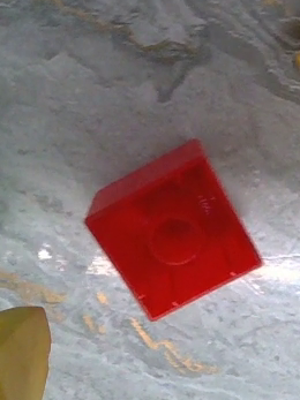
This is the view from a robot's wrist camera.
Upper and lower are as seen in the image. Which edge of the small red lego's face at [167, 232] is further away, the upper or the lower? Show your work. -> Normal (right, down, forward): [0.02, 0.36, -0.93]
Result: lower
